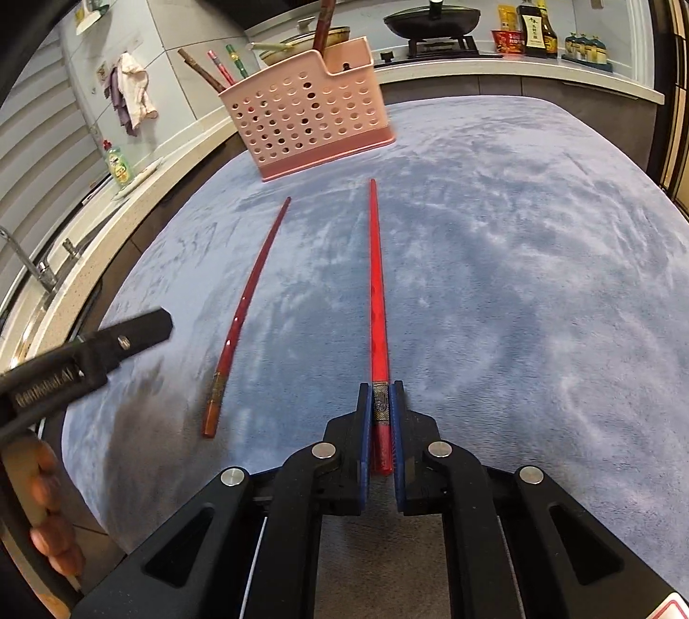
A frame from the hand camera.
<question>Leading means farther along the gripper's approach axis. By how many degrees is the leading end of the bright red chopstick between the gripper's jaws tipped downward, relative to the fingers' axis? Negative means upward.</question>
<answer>-36</answer>
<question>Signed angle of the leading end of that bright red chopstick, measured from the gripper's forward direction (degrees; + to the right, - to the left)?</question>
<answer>-3</answer>
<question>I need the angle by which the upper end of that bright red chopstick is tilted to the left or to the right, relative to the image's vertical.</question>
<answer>2° left</answer>
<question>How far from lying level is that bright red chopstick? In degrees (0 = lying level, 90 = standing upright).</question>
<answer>2°</answer>
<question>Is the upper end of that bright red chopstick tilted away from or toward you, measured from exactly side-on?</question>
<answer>away</answer>
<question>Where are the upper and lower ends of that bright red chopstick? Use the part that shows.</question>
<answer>372,178 and 385,475</answer>
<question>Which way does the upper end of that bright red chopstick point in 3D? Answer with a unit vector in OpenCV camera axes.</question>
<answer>x=0.04, y=-0.75, z=0.66</answer>
